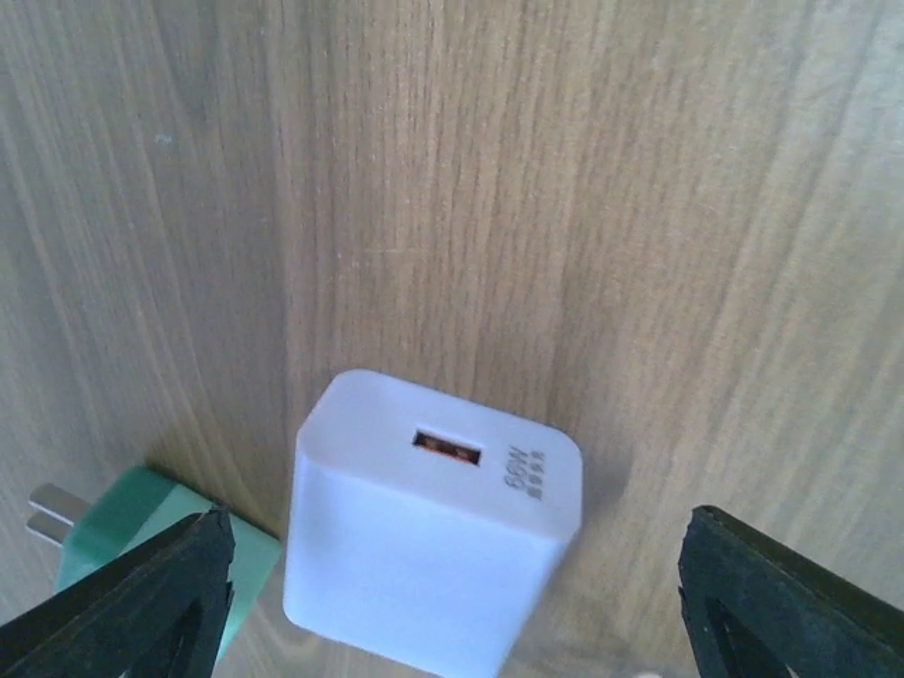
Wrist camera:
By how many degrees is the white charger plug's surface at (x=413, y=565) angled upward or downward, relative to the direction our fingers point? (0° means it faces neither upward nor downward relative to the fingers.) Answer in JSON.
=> {"direction": "down", "degrees": 5}
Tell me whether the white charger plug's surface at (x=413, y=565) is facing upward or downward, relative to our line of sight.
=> Down
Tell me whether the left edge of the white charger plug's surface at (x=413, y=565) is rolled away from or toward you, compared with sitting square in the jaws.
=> Away
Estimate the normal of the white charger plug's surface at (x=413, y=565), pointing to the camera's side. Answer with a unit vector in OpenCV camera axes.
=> x=-0.20, y=0.49, z=-0.85
